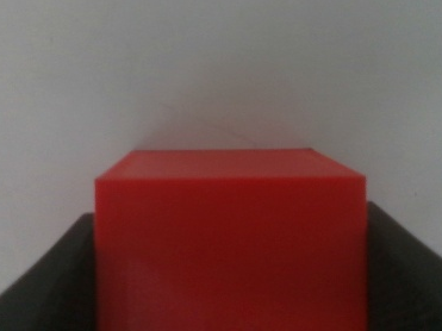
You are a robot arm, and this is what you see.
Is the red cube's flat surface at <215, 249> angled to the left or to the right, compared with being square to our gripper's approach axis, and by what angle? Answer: 5° right
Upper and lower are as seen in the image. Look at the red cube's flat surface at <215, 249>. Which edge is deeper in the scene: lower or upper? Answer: lower
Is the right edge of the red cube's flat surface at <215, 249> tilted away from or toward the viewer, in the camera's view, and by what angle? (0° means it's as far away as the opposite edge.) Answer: 4° away
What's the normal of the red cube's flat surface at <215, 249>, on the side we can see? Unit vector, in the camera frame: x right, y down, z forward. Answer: [0.07, 0.08, -0.99]
